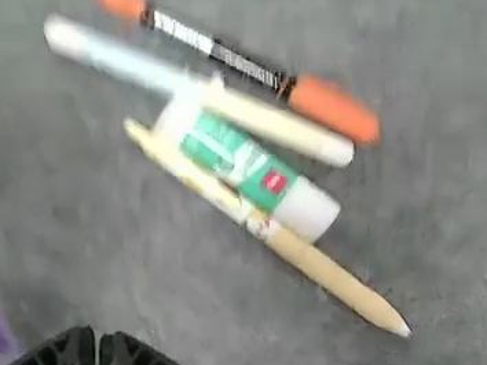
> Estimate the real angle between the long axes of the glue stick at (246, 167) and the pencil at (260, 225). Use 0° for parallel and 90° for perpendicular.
1 degree.
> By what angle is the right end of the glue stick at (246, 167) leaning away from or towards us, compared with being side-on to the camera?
Towards by 3 degrees.
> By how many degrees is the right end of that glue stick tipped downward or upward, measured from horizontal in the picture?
Down by 35 degrees.
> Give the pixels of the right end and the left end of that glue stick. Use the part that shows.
(330, 225) and (164, 110)
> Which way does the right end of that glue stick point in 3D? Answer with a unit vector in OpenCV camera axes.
[0.82, 0.58, -0.04]
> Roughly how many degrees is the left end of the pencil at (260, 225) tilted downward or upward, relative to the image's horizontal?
Up by 36 degrees.
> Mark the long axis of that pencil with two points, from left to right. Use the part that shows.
(122, 124) and (409, 334)
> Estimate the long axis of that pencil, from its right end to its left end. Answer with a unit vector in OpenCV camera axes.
[-0.80, -0.59, 0.04]
